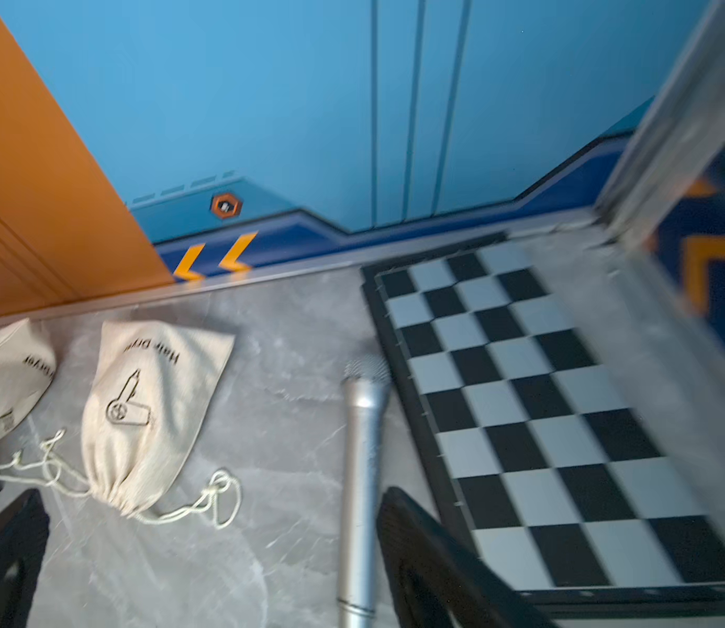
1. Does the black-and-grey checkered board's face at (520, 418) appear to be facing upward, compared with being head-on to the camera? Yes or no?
yes
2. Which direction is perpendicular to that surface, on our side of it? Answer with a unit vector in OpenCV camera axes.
x=-0.02, y=-0.53, z=-0.85
